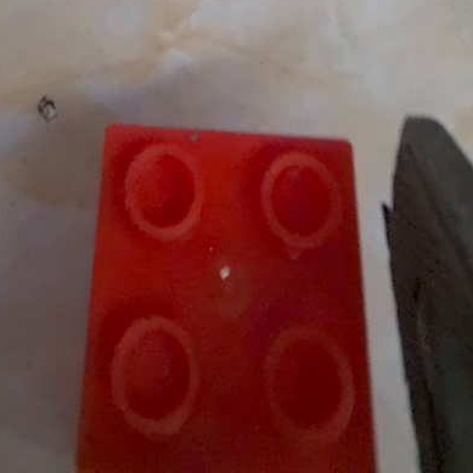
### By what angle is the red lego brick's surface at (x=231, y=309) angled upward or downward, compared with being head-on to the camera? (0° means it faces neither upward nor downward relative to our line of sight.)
7 deg up.

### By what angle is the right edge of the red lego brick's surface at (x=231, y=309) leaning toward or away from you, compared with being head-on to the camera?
4 deg away.

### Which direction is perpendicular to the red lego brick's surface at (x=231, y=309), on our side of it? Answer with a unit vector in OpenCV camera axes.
(0.08, -0.19, -0.98)

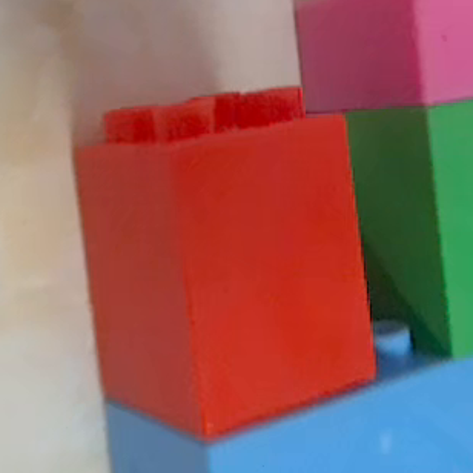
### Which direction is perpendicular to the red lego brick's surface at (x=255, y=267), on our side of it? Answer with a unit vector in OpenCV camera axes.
(0.53, 0.05, -0.85)

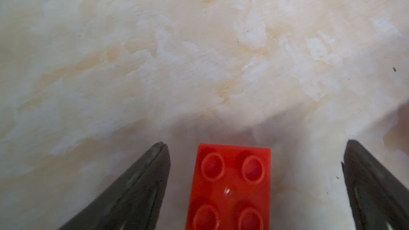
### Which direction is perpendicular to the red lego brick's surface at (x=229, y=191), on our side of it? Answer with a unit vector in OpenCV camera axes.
(-0.12, -0.18, -0.98)

